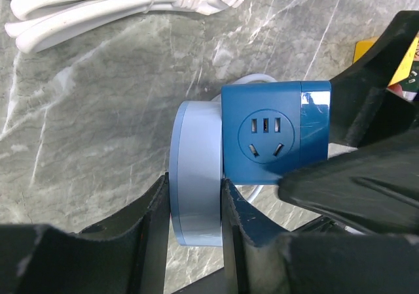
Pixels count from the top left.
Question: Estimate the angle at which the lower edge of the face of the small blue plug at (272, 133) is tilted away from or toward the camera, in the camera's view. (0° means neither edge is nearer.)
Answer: away from the camera by 8°

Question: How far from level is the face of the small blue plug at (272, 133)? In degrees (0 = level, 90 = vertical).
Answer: 44°

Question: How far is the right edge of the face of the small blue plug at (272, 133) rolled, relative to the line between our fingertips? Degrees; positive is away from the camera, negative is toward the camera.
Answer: -6

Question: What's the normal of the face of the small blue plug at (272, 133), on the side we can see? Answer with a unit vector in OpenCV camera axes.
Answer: (-0.11, 0.18, -0.98)

